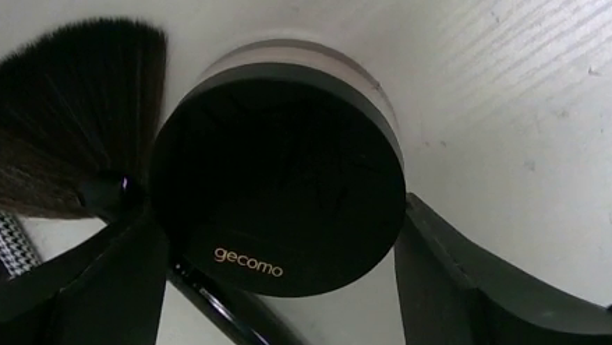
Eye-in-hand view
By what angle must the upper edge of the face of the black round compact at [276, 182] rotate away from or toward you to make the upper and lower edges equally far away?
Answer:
turn it away from me by 29 degrees
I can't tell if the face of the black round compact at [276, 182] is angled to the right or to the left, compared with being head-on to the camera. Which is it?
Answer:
to the left
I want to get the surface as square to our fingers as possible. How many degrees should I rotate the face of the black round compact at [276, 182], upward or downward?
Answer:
turn it downward by 27 degrees
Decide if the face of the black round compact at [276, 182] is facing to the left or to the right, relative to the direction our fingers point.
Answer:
to the left
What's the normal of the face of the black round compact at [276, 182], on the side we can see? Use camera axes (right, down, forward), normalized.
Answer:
(-0.12, 0.46, -0.88)
